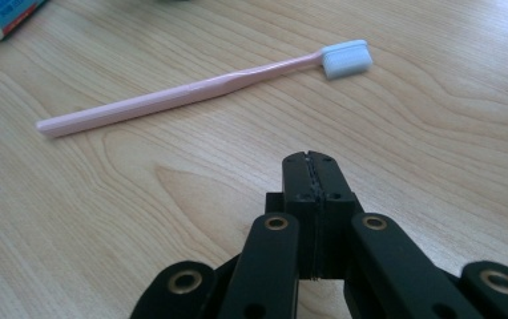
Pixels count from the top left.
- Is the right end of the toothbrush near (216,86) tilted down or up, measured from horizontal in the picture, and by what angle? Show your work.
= Ends: right (369,47); left (38,132)
Result: 15 degrees up
